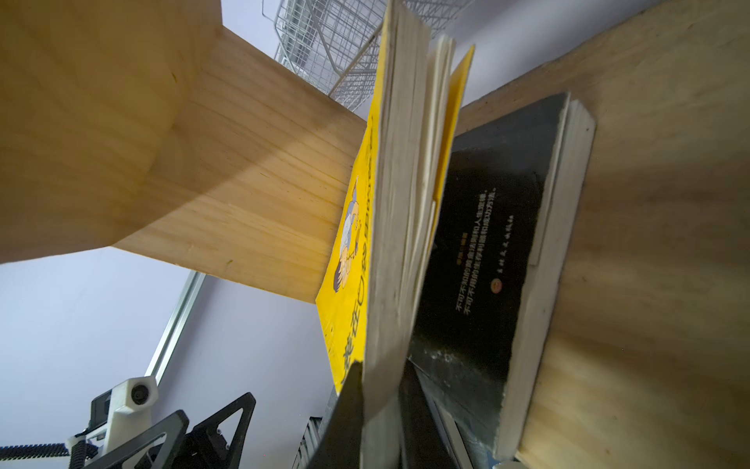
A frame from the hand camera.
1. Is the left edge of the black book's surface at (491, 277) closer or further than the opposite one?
further
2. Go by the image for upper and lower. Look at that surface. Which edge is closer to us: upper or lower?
the lower edge
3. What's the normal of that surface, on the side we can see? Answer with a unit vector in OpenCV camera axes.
[-0.85, -0.30, -0.44]
